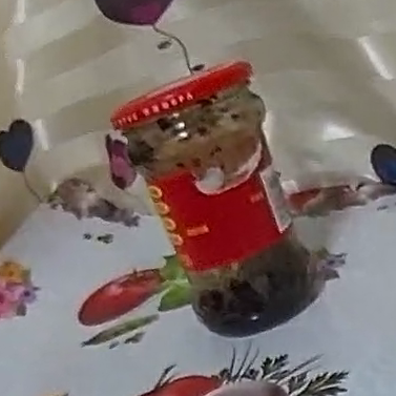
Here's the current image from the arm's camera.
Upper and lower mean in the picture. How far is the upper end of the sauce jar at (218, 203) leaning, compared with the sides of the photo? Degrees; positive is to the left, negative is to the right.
22
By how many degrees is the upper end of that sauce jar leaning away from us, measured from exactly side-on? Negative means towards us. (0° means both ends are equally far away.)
-16
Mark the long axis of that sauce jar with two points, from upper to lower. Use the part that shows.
(169, 81) and (269, 327)
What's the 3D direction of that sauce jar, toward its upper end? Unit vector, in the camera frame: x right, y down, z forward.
x=-0.39, y=-0.89, z=-0.25
